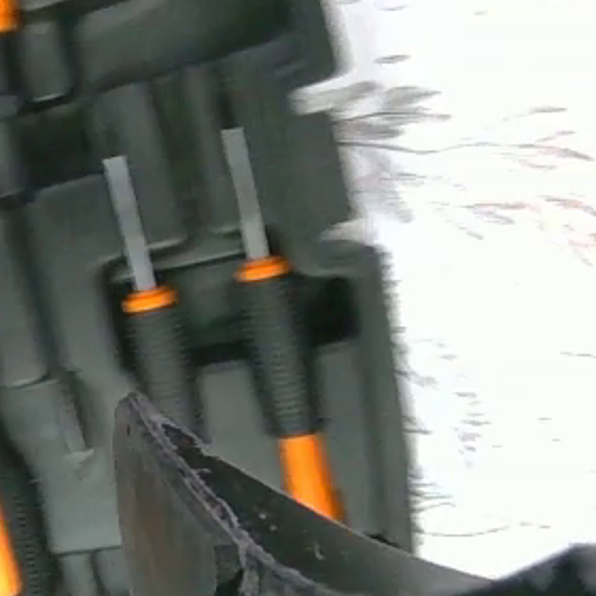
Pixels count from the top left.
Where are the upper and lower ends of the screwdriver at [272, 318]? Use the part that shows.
[228, 119] and [317, 524]
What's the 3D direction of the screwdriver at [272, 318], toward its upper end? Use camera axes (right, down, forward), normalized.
x=-0.20, y=-0.97, z=-0.11
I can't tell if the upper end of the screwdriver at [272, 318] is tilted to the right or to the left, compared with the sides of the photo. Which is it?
to the left
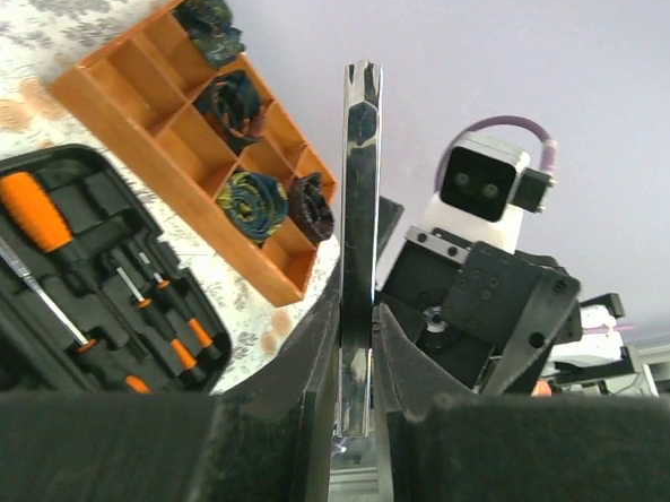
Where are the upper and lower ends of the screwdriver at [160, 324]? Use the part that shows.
[117, 267] and [202, 378]
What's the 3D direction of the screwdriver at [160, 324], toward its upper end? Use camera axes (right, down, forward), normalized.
x=-0.49, y=-0.83, z=-0.26
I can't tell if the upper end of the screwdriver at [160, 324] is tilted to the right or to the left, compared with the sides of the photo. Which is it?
to the left
